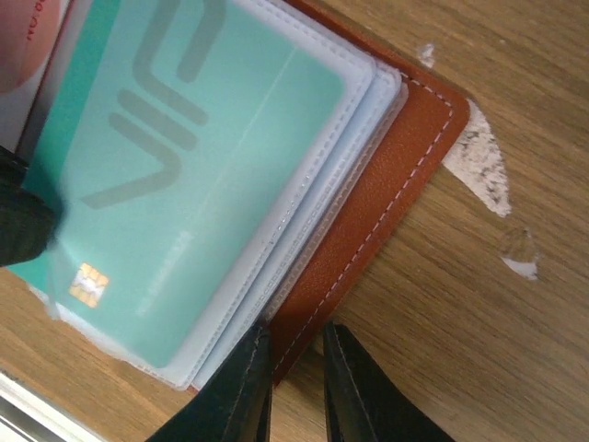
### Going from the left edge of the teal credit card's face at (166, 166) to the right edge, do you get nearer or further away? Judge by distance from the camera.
Nearer.

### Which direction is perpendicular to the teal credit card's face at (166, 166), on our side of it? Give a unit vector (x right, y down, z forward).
x=-0.15, y=0.20, z=-0.97

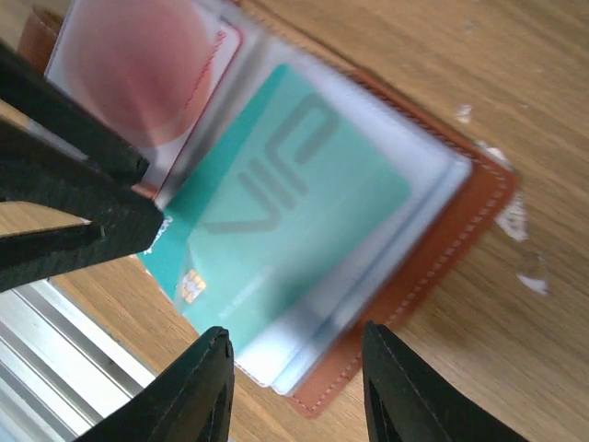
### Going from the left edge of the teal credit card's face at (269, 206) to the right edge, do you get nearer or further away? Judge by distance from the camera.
Nearer.

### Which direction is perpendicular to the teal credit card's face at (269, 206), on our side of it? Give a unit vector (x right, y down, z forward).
x=-0.30, y=0.14, z=-0.94

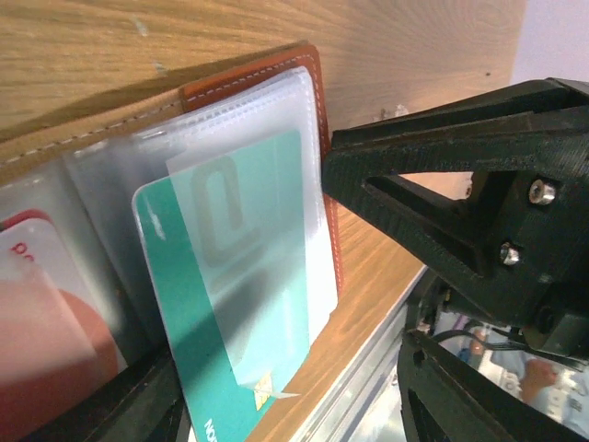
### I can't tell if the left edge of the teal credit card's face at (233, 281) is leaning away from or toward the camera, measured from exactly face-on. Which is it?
Toward.

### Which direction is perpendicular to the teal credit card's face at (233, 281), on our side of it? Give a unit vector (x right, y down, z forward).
x=0.83, y=0.19, z=-0.53

